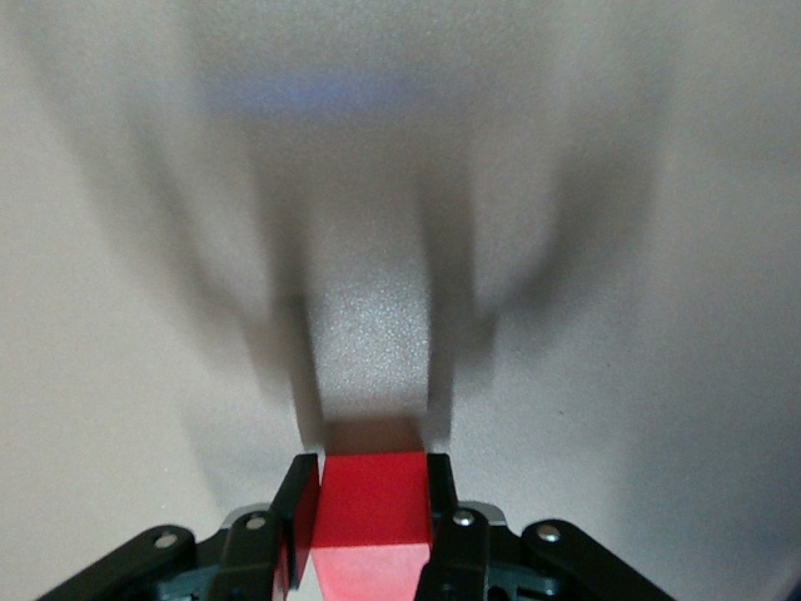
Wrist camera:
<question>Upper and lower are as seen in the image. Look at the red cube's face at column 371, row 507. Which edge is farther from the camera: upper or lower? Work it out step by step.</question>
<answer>Normal (right, down, forward): (-0.05, -0.87, -0.49)
Result: The upper edge.</answer>
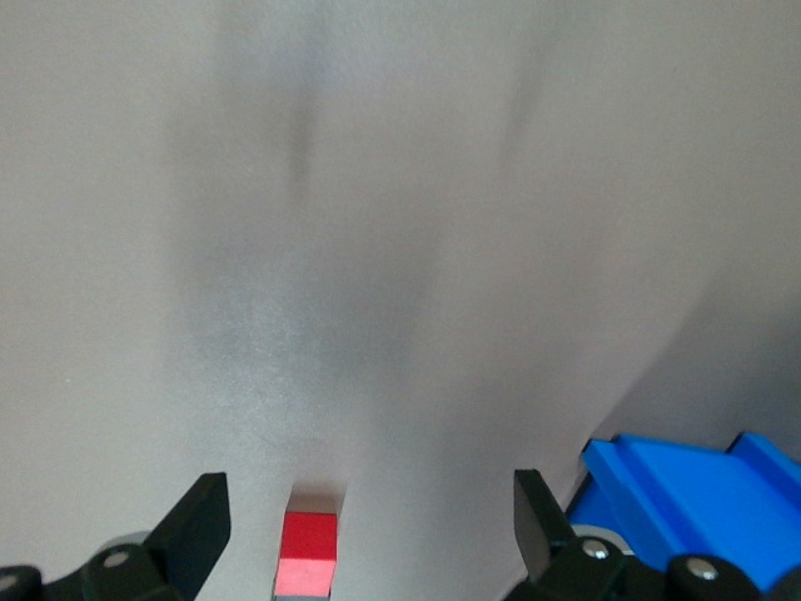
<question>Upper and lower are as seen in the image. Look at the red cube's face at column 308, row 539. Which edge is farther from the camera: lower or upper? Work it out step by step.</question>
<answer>Normal (right, down, forward): (0.26, -0.88, -0.41)
Result: The upper edge.</answer>
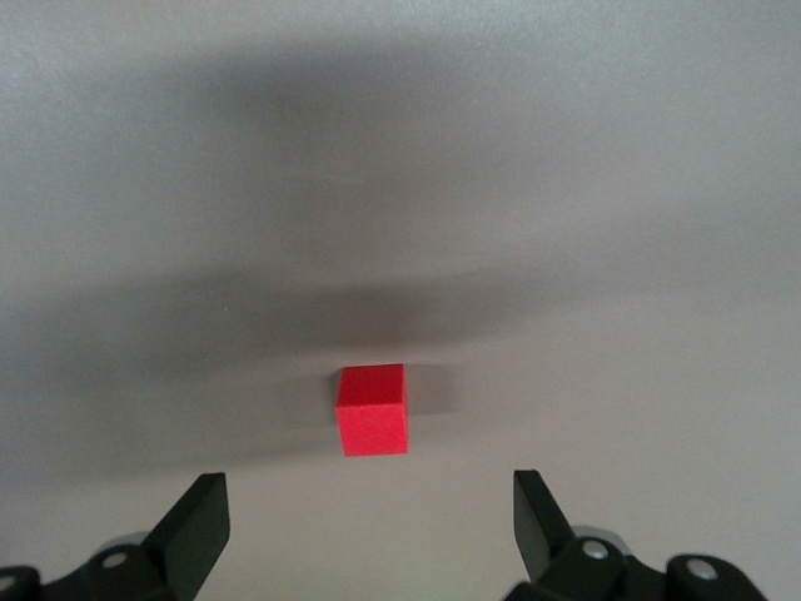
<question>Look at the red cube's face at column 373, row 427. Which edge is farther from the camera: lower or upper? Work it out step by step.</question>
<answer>Normal (right, down, forward): (0.00, 0.43, -0.90)
Result: The lower edge.</answer>
